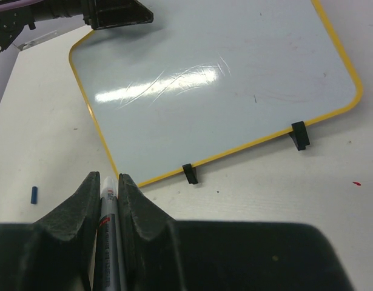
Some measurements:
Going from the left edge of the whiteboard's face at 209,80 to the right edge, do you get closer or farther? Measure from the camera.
closer
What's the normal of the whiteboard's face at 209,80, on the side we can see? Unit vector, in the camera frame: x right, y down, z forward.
x=-0.29, y=0.13, z=-0.95
